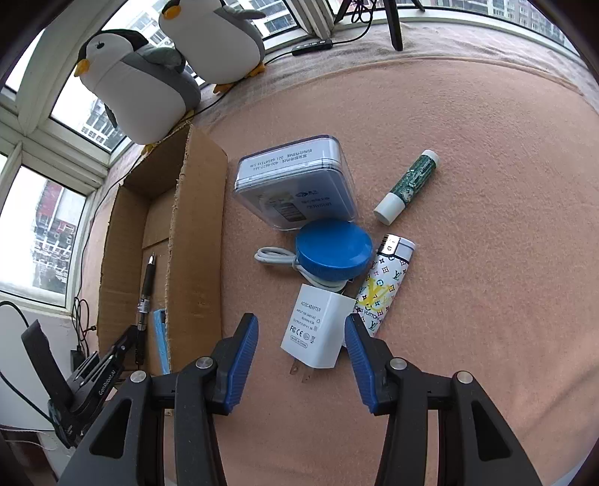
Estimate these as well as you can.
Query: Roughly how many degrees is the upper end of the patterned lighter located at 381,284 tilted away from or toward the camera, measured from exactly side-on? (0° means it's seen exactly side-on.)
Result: Away by 7 degrees
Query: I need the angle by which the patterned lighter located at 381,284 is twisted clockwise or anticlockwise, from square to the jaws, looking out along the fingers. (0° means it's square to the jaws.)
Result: Clockwise by 24 degrees
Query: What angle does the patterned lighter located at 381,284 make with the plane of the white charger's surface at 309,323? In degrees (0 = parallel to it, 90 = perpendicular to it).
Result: 2 degrees
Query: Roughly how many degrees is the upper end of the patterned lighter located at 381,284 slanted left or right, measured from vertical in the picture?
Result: Right by 21 degrees
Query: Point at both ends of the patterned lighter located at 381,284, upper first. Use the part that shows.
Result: 398,236 and 362,332
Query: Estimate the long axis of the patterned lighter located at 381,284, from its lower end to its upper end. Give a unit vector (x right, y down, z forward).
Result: (0.39, -0.91, 0.14)
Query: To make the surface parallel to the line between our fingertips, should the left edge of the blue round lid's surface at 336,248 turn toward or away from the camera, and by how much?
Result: 0 degrees
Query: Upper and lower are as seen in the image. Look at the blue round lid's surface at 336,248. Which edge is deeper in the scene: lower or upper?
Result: Upper
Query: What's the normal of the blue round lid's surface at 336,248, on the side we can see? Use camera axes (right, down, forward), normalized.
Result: (0.01, -0.74, -0.68)
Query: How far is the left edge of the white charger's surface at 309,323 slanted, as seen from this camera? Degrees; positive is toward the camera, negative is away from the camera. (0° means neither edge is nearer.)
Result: -43
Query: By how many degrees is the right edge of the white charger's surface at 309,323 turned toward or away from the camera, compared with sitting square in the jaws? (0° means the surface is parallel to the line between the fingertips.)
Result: Toward by 45 degrees
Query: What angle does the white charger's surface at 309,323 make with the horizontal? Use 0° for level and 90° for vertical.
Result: 25 degrees
